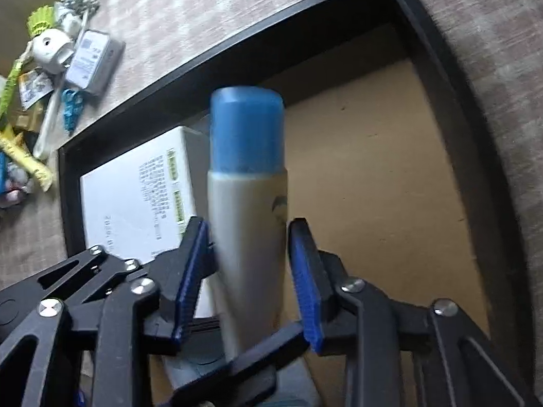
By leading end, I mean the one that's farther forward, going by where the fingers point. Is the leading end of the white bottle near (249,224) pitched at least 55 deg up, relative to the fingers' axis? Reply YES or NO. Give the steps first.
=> Ends: upper (246,87); lower (252,359)
Axis, lower to upper (right, down, forward): x=-0.02, y=-0.99, z=-0.14
Fingers: x=-0.08, y=-0.43, z=0.90
Result: YES
